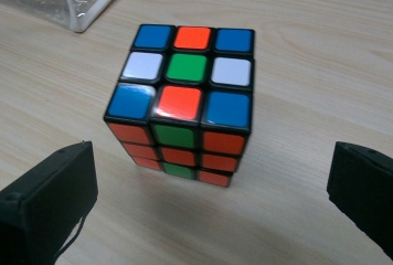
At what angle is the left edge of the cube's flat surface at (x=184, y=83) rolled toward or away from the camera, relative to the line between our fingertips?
5° away
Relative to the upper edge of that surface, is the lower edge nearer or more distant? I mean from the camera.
nearer
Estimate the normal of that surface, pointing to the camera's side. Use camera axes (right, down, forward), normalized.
(-0.05, -0.48, -0.88)
